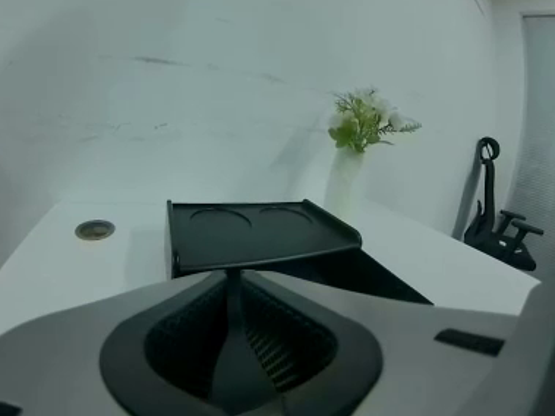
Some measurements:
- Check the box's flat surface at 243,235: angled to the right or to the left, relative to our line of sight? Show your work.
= Normal (right, down, forward): x=0.19, y=-0.90, z=-0.38
Result: right
